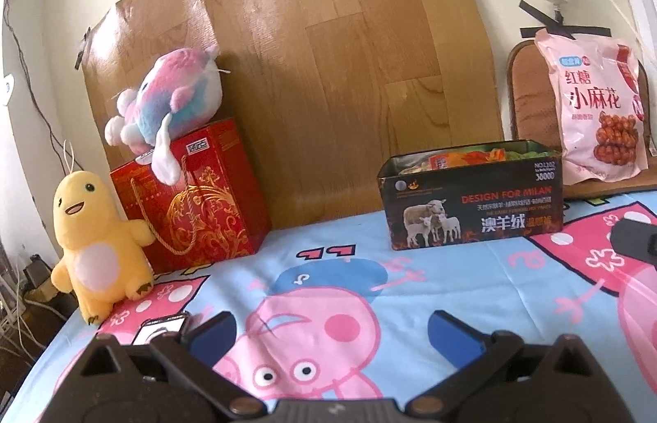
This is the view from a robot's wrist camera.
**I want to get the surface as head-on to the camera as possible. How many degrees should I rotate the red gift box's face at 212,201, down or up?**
turn it 21° up

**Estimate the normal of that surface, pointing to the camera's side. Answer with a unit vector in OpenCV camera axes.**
(-0.03, 0.37, -0.93)

